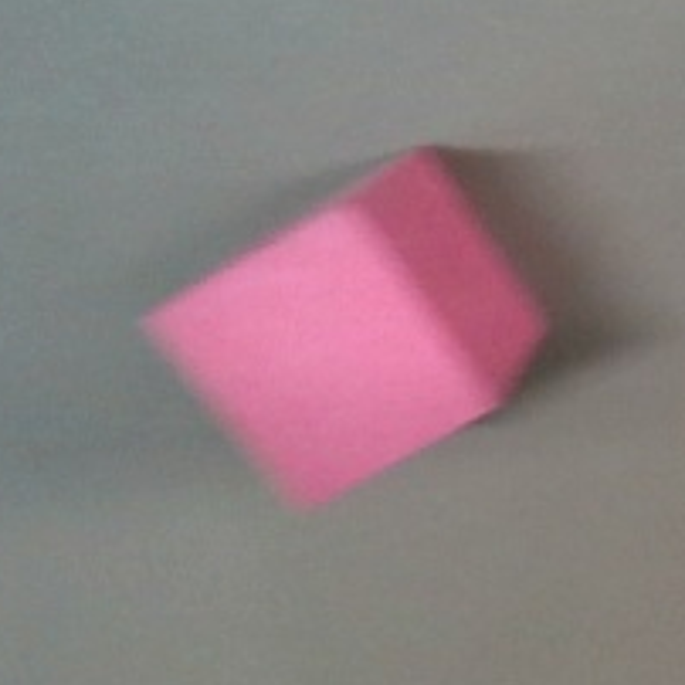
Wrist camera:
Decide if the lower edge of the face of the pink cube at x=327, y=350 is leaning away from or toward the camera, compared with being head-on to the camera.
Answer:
Away.
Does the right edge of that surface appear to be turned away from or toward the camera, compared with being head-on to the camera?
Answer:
Toward.
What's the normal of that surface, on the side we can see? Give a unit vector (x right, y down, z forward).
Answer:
(-0.34, 0.36, -0.87)
